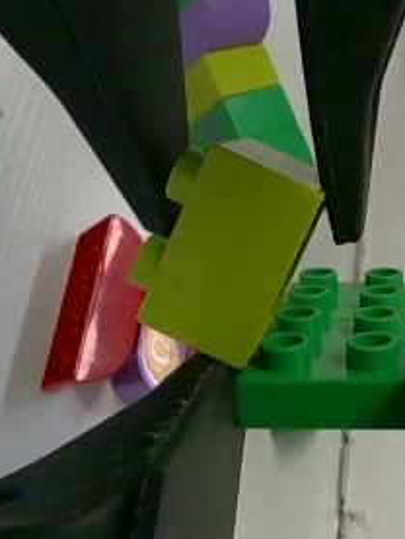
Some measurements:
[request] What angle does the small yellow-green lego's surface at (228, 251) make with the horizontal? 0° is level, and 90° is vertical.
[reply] 47°
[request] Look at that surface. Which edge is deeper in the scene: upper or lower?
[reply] lower
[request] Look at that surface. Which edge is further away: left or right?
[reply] left
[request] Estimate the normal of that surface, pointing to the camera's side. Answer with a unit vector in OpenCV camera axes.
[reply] x=-0.25, y=0.17, z=-0.95
